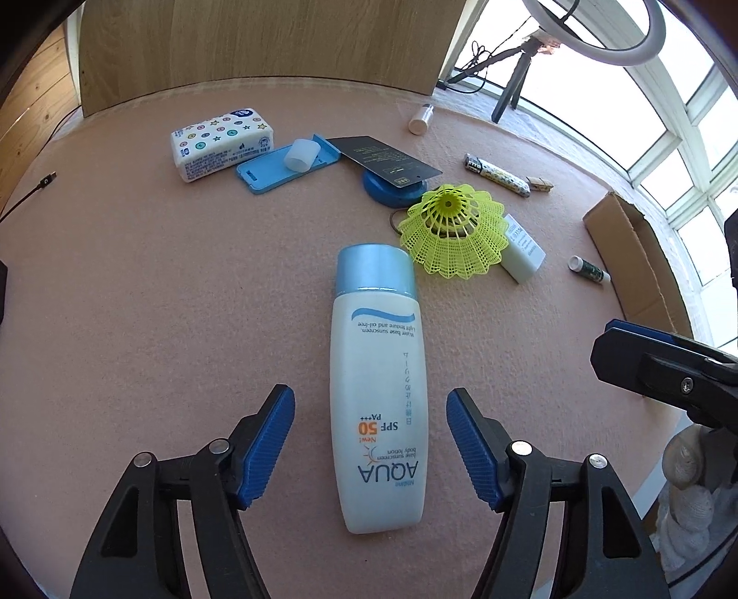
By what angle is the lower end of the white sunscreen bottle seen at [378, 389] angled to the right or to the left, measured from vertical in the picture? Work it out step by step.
Ends: lower [386, 533]; upper [368, 243]
Result: 4° to the right

